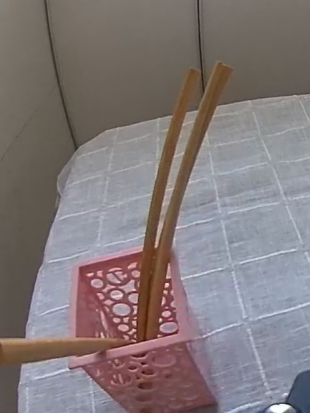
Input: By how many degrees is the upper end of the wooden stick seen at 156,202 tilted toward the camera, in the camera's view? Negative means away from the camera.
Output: 9
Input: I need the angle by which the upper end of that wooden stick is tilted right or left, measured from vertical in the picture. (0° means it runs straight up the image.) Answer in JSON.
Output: {"direction": "right", "degrees": 11}
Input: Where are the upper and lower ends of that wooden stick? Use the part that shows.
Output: 193,68 and 140,340
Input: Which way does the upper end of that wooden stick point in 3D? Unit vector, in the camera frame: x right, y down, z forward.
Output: (0.19, -0.97, -0.16)
